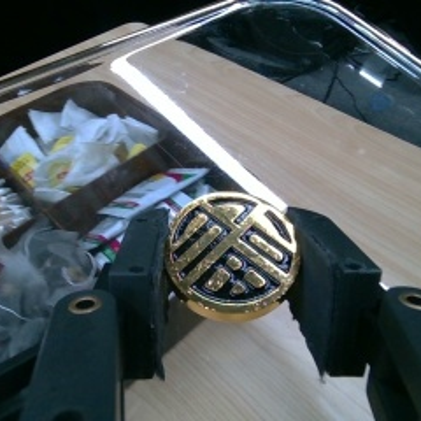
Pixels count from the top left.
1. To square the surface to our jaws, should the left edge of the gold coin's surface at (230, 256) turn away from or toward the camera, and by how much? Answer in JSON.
{"turn": "toward", "degrees": 5}
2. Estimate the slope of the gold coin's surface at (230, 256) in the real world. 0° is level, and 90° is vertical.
9°
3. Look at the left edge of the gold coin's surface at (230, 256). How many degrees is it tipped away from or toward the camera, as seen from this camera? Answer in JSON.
{"direction": "none", "degrees": 0}
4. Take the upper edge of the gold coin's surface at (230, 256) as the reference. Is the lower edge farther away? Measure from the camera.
no
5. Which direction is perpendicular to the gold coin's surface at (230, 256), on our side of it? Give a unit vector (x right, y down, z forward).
(-0.04, -0.53, -0.85)
